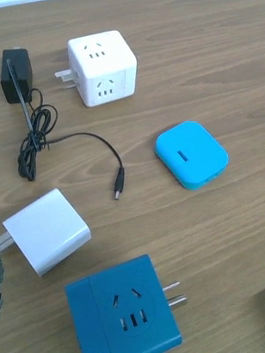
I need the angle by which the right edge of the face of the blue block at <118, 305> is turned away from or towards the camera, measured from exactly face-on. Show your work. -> Normal (right, down, forward): (0.04, -0.50, -0.86)
Result: 0°.
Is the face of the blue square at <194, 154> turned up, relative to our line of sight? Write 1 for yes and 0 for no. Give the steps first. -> Normal (right, down, forward): (0.02, -0.48, -0.88)
Result: 1
